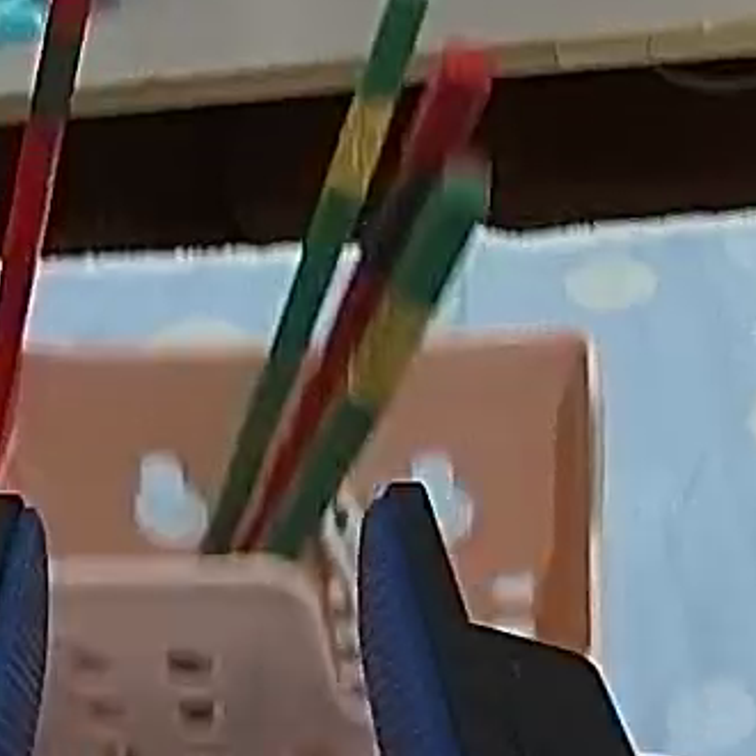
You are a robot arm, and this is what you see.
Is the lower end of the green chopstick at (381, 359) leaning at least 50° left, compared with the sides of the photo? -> no
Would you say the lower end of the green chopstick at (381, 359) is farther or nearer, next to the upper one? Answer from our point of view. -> farther
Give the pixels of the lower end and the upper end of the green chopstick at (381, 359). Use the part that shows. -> (280, 558) and (478, 158)
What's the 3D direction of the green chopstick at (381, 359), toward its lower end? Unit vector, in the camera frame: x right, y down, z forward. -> x=-0.36, y=0.73, z=0.58
